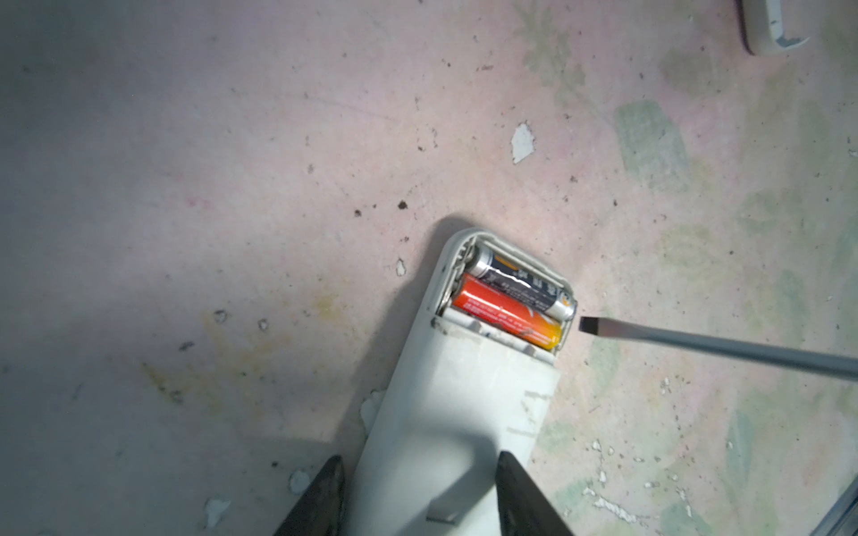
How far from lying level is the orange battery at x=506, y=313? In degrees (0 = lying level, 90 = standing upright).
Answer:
1°
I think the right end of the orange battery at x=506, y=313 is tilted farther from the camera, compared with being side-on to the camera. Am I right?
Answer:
Yes
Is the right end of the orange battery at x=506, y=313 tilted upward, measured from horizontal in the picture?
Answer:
No
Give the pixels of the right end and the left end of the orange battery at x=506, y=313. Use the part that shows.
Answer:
x=559, y=340 and x=457, y=288
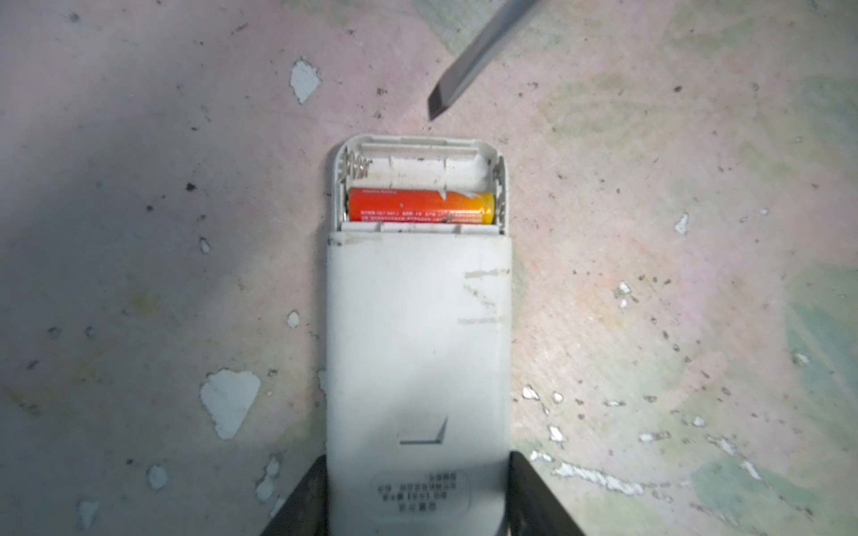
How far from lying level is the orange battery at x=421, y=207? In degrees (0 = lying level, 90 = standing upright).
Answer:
1°
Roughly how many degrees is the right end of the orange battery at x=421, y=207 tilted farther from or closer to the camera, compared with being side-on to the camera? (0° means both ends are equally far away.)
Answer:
5° farther from the camera
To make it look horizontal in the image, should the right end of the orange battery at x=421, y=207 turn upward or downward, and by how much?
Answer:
Turn it 2° upward
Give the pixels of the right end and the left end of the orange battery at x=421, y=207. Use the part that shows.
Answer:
x=494, y=209 and x=347, y=205
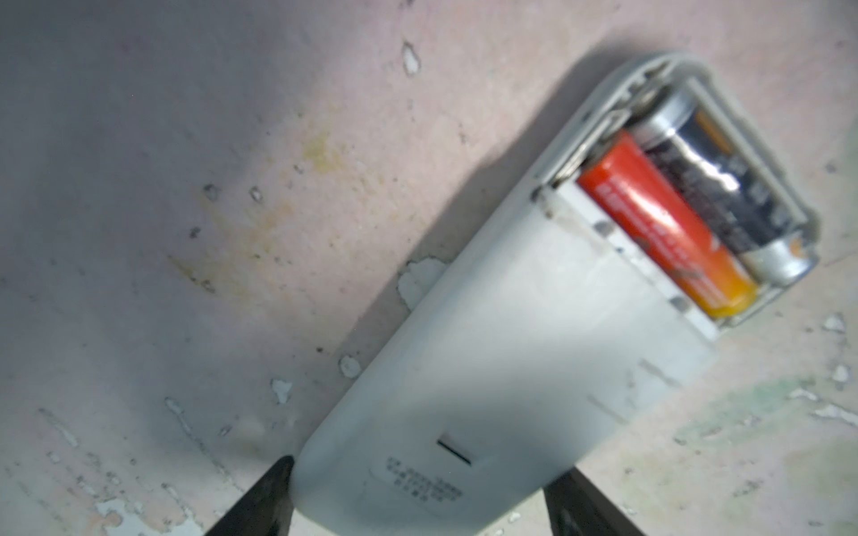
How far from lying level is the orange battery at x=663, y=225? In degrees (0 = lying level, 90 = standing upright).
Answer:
3°
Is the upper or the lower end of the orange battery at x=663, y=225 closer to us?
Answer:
The upper end
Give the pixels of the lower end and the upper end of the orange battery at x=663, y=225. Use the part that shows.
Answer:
x=741, y=311 and x=598, y=152
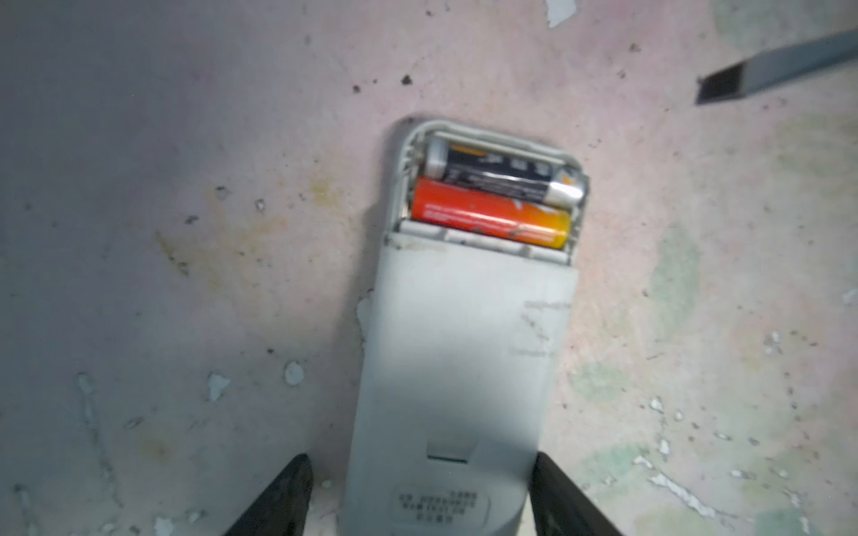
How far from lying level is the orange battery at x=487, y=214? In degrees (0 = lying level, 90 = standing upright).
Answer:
1°
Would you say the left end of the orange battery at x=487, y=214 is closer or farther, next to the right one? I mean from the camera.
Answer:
Closer
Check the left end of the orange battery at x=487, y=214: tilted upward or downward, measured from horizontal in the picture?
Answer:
Upward
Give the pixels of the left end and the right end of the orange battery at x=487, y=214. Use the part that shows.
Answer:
x=412, y=196 and x=568, y=234
